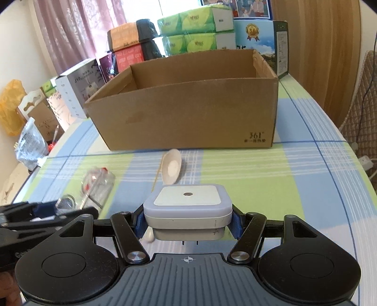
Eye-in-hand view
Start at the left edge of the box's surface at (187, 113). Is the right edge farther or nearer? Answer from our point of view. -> nearer
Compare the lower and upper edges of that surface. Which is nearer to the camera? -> upper
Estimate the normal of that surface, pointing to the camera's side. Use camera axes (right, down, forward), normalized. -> [-0.17, 0.72, -0.67]
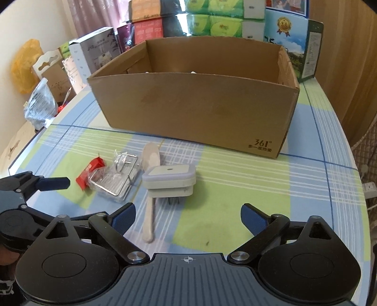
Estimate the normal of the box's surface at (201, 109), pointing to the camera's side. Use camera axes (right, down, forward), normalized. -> [-0.34, 0.76, -0.55]
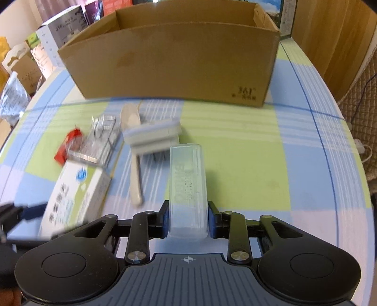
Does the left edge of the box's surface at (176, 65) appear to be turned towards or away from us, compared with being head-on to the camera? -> away
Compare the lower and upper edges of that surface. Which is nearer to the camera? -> upper
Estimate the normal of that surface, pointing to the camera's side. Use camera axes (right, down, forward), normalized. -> [-0.19, 0.87, -0.46]
